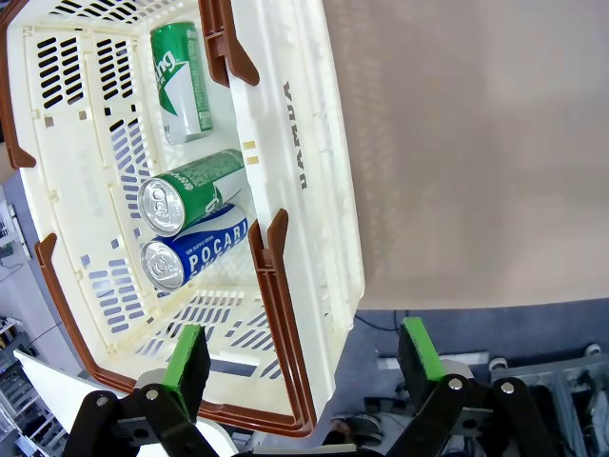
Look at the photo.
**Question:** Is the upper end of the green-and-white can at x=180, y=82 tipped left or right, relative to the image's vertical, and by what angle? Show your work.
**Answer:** Ends: upper x=172, y=23; lower x=189, y=141
Result: 8 degrees left.

